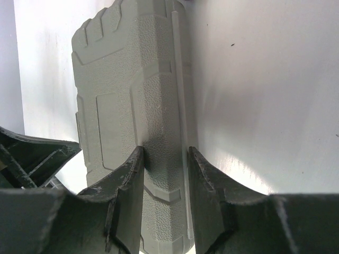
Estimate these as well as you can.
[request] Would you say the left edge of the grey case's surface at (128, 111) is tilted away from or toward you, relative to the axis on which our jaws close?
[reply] away
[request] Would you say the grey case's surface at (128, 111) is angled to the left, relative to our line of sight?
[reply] yes
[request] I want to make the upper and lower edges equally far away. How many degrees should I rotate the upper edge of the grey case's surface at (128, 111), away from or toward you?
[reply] turn it away from me by 7°
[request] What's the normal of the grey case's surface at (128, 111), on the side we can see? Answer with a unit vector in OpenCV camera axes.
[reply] (-0.67, 0.13, -0.73)
